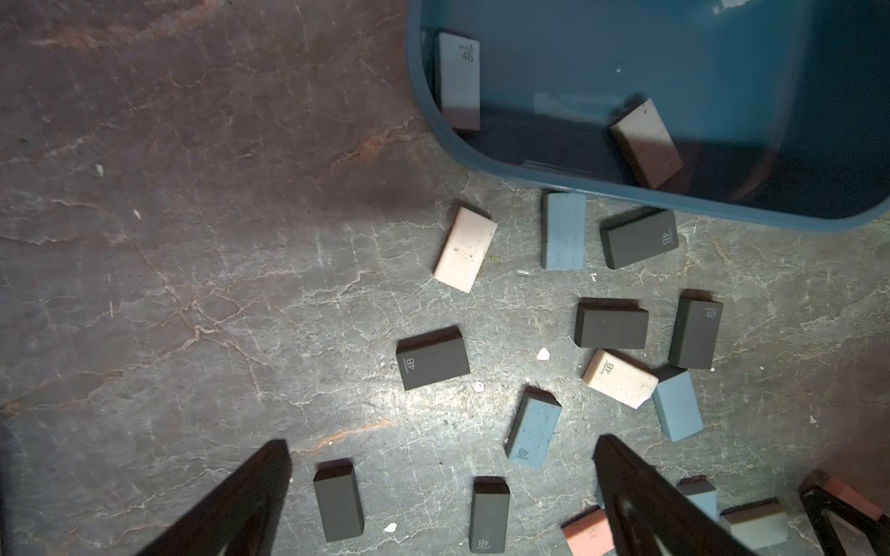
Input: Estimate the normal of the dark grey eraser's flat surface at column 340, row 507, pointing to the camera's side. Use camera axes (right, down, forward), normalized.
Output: [0.08, 0.15, -0.99]
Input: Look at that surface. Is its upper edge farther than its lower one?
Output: no
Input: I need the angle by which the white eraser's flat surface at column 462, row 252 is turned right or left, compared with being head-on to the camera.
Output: 7° right
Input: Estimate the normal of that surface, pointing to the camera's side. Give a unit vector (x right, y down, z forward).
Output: [0.06, 0.16, -0.99]
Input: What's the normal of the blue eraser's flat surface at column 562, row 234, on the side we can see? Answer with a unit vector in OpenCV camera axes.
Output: [0.05, 0.16, -0.98]
